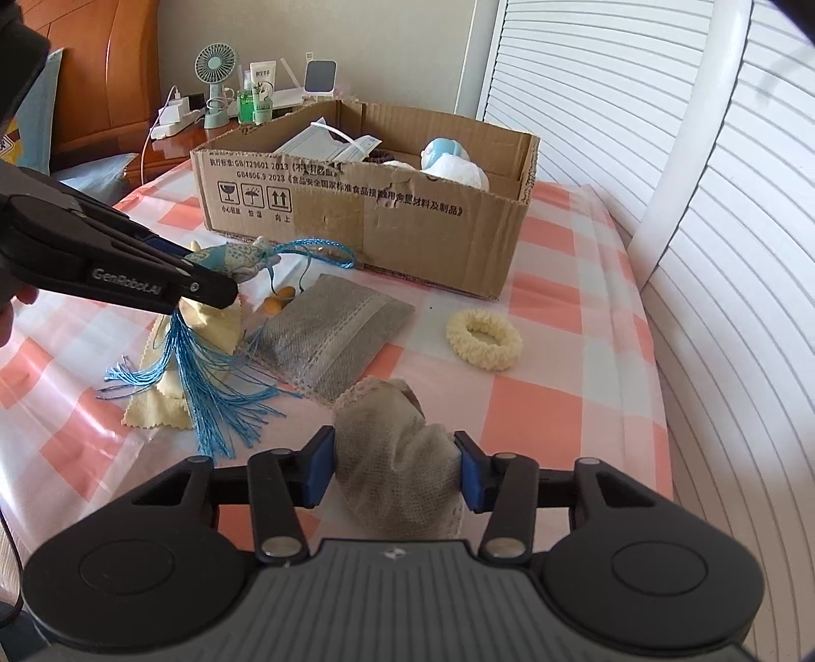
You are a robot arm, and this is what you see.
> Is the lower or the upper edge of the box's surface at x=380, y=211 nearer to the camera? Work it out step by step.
Normal (right, down, forward): [-0.31, 0.65, -0.70]
Result: upper
